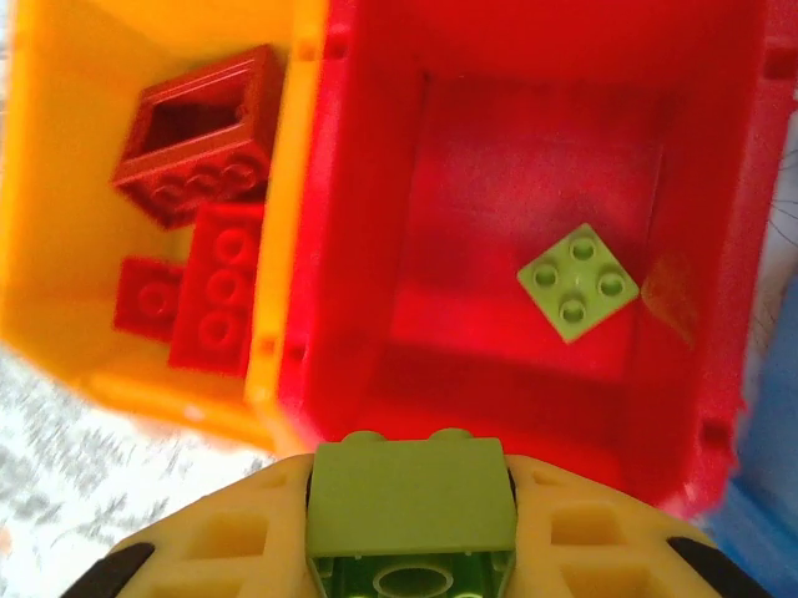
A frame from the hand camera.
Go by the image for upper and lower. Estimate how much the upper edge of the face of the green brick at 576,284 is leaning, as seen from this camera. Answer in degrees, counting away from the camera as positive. -1
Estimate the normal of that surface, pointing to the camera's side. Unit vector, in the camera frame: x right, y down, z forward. (-0.30, 0.04, -0.95)
